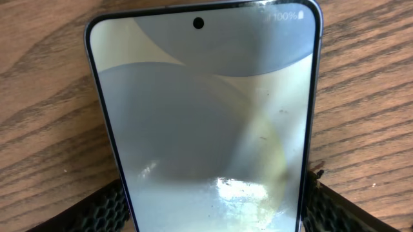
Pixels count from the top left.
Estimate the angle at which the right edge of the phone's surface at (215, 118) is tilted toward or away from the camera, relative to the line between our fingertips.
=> Toward by 1°.
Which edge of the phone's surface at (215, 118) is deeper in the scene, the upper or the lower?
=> Lower.
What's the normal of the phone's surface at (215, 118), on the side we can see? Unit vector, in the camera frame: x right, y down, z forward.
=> (-0.02, 0.37, -0.93)
